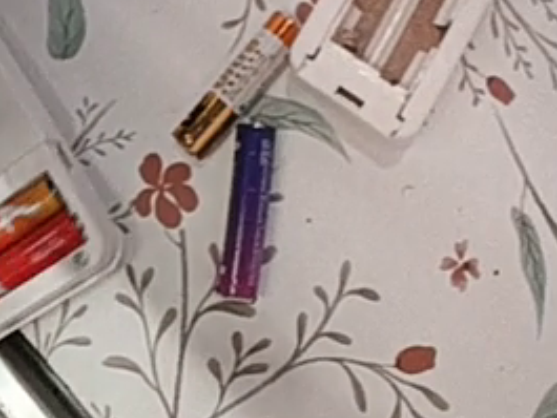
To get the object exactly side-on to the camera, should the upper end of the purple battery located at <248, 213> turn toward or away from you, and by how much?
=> 0°
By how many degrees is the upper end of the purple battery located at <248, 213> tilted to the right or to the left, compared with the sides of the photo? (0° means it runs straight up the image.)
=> 7° right
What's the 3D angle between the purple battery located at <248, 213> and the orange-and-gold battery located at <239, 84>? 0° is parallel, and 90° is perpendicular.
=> 36°
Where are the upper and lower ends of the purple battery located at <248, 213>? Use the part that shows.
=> <258, 124> and <236, 301>
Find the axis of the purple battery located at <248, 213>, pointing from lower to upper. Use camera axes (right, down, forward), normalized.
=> x=0.13, y=-0.99, z=0.01
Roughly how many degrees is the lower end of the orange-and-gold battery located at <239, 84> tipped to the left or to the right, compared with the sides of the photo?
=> 40° left
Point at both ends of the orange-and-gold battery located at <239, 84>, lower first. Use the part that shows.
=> <184, 149> and <293, 19>
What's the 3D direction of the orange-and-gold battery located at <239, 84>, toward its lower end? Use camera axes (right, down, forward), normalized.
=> x=-0.69, y=0.73, z=0.05
